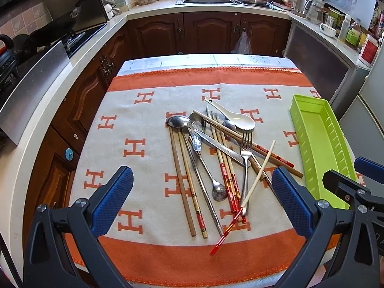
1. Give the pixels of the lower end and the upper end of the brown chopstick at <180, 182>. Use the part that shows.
<194, 236> and <170, 126>
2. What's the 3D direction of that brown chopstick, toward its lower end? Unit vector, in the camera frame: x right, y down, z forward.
(0.22, 0.82, -0.52)
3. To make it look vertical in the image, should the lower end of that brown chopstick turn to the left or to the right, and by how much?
Turn it to the left by 12°
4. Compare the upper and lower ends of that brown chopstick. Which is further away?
The upper end
